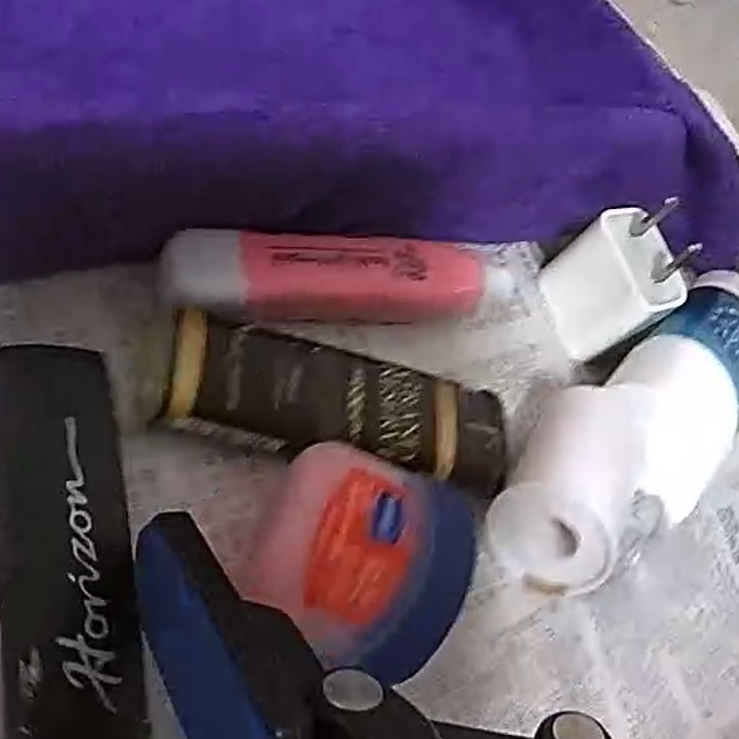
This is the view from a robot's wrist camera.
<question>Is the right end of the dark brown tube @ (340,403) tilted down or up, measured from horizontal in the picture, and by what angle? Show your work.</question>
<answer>Ends: right (514,447); left (163,359)
Result: 14 degrees down</answer>
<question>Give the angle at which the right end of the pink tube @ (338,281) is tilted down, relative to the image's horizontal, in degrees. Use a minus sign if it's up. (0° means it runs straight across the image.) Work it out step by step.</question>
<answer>Ends: right (515,288); left (159,275)
Result: 2</answer>
